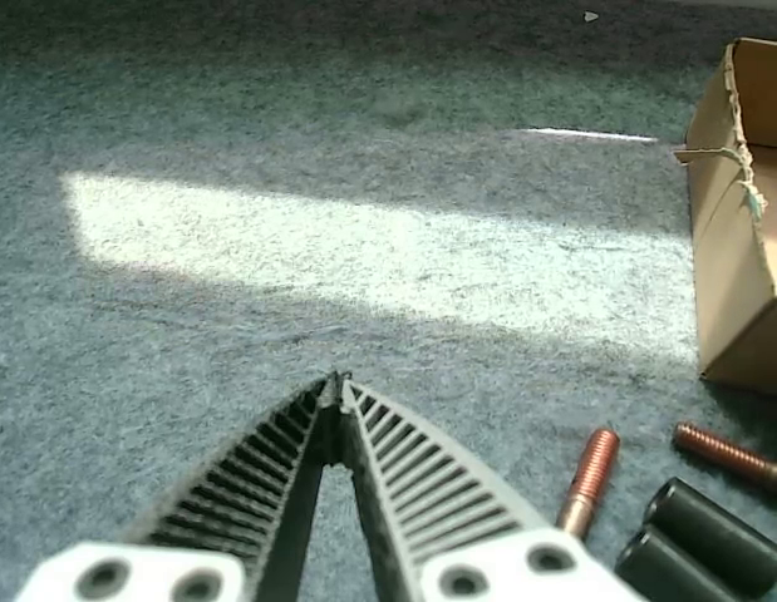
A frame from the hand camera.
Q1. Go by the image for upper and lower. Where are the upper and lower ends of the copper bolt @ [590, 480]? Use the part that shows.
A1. [609, 430] and [570, 533]

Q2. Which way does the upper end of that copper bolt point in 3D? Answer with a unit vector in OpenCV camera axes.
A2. x=0.51, y=-0.63, z=0.58

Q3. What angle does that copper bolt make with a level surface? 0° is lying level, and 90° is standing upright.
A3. 5°

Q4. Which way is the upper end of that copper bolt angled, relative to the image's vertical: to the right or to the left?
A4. right

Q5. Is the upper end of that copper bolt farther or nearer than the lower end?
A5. farther

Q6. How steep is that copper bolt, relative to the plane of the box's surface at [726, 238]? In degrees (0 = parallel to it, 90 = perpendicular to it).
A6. 17°

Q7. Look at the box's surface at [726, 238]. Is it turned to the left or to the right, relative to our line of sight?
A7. left

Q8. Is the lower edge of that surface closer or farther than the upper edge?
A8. closer

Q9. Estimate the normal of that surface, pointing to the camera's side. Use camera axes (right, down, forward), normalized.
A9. x=-0.97, y=-0.18, z=0.17

